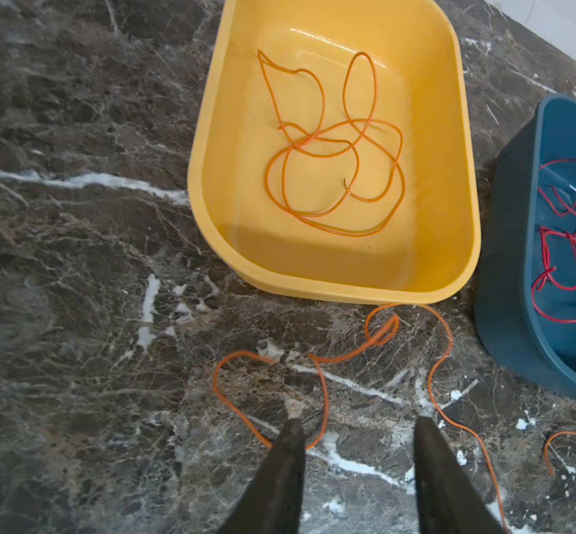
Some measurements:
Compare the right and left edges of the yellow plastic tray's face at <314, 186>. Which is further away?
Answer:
the right edge
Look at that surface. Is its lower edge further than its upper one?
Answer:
nope
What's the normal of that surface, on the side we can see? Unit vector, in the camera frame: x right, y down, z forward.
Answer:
(0.14, -0.27, -0.95)
